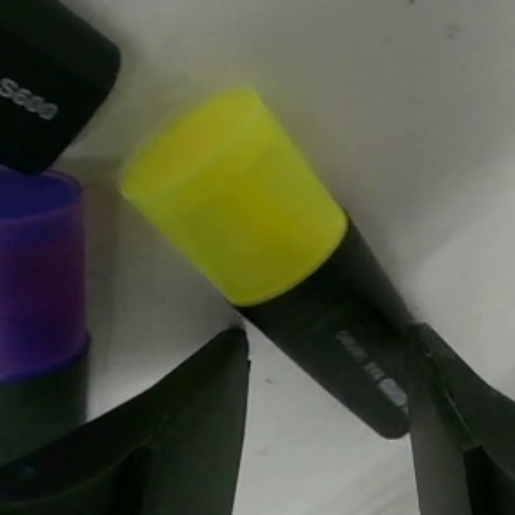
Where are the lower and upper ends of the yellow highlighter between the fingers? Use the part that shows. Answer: 419,420 and 174,119
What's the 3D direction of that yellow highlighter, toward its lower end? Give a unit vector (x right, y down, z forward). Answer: (0.51, 0.60, 0.62)
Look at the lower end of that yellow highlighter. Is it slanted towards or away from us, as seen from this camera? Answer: away
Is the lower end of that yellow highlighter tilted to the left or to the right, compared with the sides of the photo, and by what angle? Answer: right by 39°
